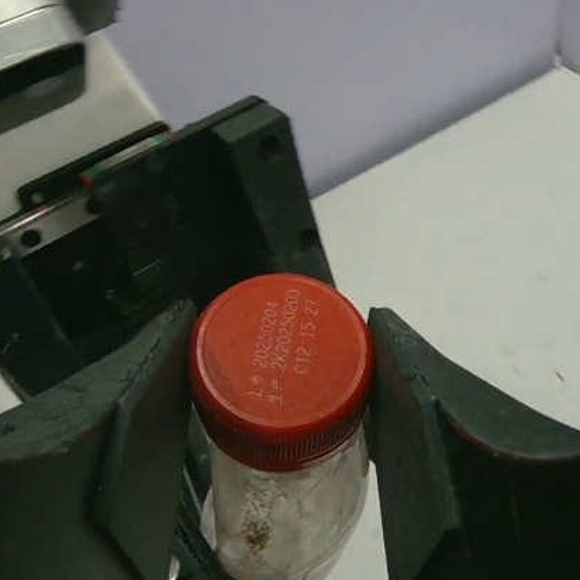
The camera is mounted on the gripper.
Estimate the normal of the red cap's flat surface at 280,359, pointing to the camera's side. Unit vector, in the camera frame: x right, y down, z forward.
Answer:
x=0.00, y=-0.57, z=-0.82
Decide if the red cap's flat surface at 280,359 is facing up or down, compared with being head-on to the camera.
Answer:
up
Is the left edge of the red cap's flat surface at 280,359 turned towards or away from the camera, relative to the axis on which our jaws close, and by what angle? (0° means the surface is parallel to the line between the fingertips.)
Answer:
0 degrees
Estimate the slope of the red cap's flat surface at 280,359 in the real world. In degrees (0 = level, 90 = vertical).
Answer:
14 degrees
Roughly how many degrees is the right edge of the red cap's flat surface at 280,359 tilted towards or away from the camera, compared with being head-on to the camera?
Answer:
towards by 1 degree
